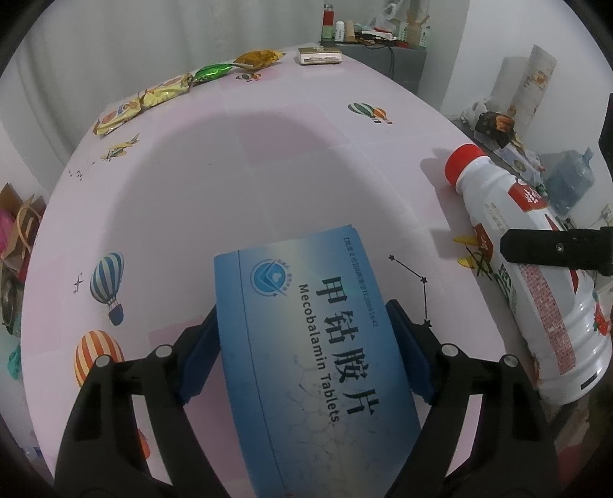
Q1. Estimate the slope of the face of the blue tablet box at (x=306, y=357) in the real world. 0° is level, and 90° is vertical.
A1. 2°

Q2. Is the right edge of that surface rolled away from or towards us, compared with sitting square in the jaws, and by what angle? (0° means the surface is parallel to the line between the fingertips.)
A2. towards by 1°

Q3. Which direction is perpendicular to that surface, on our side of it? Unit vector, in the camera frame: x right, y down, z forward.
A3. [-0.01, -0.52, -0.86]

